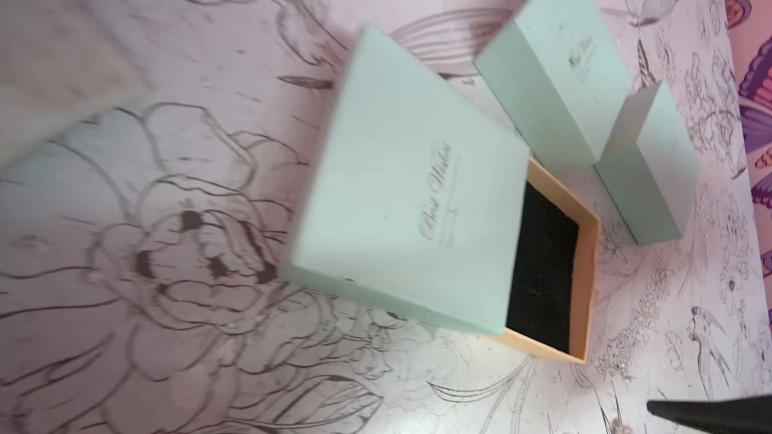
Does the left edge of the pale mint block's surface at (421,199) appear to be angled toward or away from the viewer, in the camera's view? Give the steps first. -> Normal (right, down, forward): x=0.40, y=-0.25, z=-0.88
Result: toward
